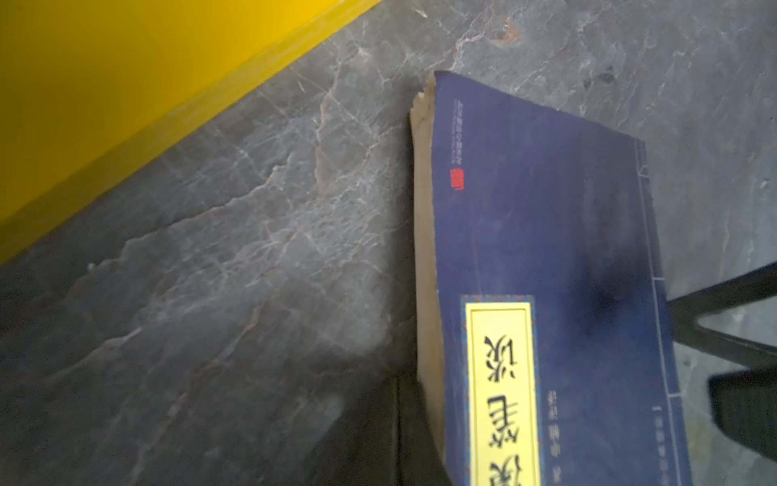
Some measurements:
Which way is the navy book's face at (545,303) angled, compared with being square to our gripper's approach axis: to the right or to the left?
to the right
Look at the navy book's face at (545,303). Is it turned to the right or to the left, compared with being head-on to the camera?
to the right
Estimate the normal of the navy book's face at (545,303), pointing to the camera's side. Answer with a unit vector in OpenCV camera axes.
x=0.34, y=-0.14, z=-0.93
